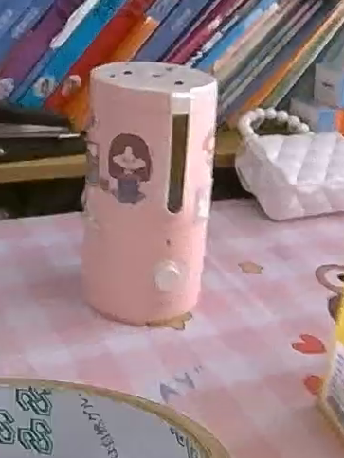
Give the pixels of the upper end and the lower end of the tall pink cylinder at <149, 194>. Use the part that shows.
<153, 62> and <142, 326>
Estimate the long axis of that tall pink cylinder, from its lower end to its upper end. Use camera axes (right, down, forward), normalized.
(0.06, -0.91, -0.42)
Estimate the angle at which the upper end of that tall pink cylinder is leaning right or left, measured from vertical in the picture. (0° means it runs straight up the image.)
2 degrees right
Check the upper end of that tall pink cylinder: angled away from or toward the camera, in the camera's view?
toward the camera
